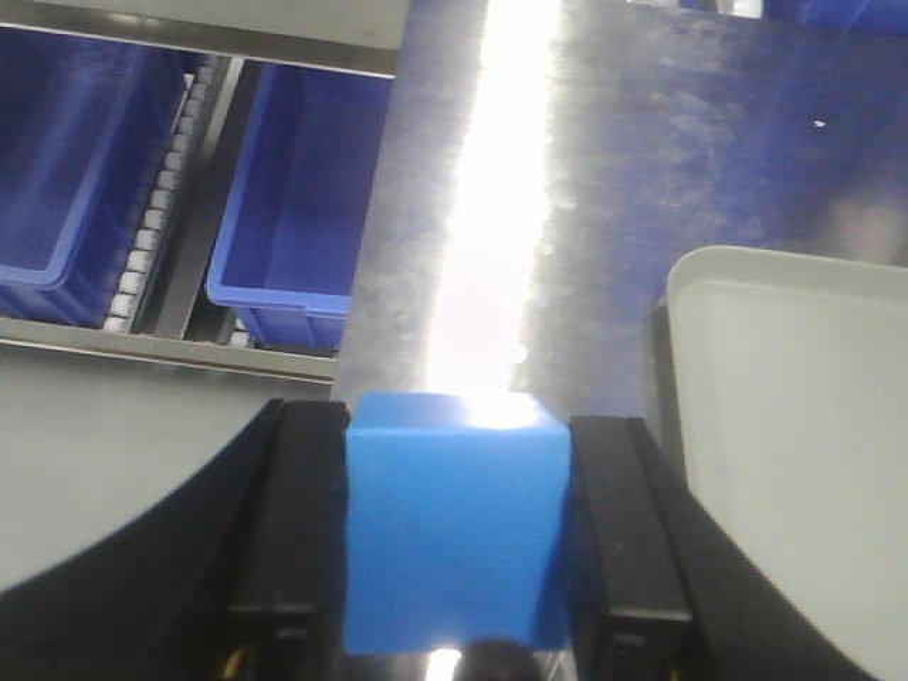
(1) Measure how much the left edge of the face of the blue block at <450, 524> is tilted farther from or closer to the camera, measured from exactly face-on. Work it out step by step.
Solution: Normal (right, down, forward): (0.13, 0.28, -0.95)
Result: 8° closer to the camera.
